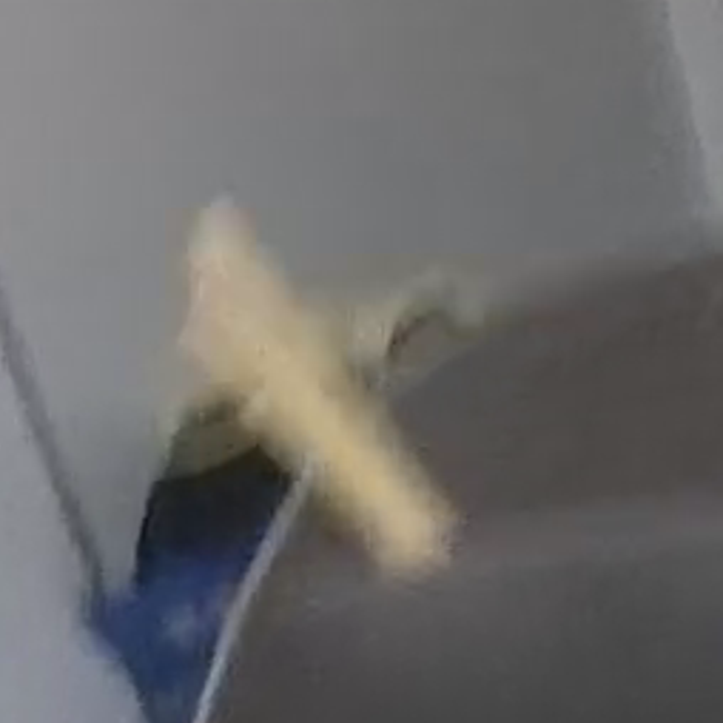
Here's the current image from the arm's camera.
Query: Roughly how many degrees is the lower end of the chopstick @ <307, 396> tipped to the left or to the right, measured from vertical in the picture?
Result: 38° to the right
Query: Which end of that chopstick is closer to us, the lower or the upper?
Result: the lower end
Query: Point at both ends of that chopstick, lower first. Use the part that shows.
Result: <438, 566> and <175, 230>
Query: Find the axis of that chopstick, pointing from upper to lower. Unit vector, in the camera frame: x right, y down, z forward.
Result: [0.58, 0.79, -0.20]
